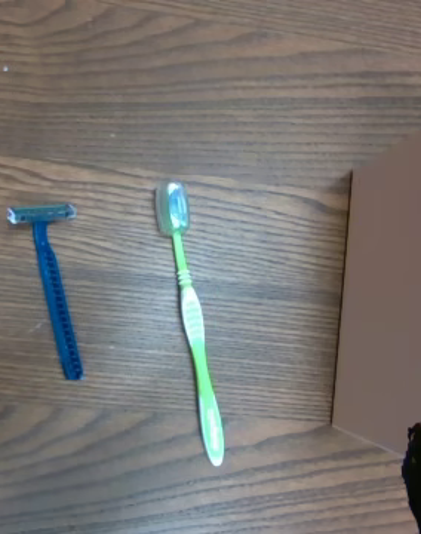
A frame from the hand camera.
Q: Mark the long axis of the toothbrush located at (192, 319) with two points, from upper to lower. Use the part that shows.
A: (166, 183) and (220, 465)
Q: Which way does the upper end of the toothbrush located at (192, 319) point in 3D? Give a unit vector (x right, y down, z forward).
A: x=-0.19, y=-0.98, z=0.07
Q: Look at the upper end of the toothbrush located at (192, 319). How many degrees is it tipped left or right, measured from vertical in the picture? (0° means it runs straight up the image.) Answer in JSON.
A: {"direction": "left", "degrees": 11}
